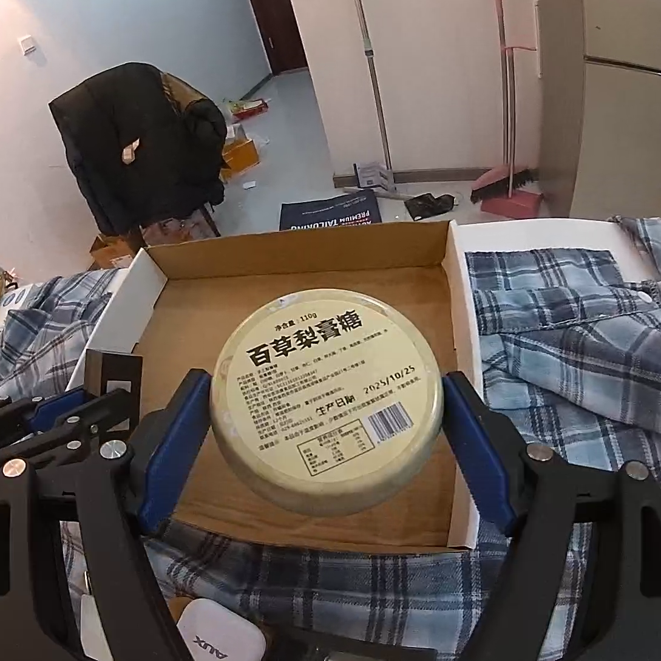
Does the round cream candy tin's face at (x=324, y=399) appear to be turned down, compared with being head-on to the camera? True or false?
false

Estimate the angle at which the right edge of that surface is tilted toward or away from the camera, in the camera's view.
1° toward the camera

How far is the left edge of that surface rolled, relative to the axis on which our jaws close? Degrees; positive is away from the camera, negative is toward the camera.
2

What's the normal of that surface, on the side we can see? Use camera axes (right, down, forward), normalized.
(-0.01, -0.54, -0.84)

